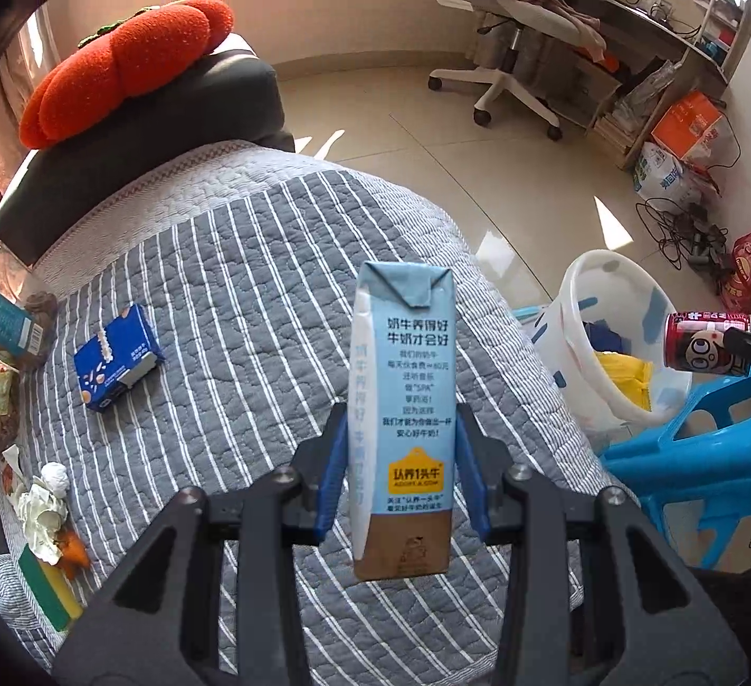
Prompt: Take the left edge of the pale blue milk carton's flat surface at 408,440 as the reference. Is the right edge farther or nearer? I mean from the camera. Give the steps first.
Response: Normal (right, down, forward): [0.10, -0.20, -0.97]
Result: farther

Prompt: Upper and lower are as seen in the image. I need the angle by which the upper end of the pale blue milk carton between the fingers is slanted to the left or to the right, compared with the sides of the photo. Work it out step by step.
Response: Ends: upper 405,261; lower 398,583
Result: right by 1 degree

